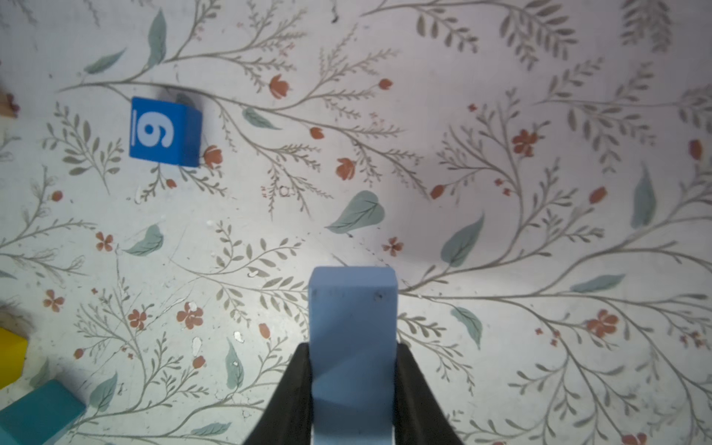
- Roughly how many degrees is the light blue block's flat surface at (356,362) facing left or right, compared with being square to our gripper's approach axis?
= 0 degrees
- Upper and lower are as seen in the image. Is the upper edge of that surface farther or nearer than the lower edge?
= Nearer
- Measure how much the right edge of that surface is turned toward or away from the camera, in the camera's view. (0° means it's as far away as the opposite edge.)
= Away by 2 degrees
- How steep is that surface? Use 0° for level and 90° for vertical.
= 5 degrees
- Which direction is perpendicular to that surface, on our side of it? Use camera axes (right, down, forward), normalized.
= [0.03, 0.16, -0.99]
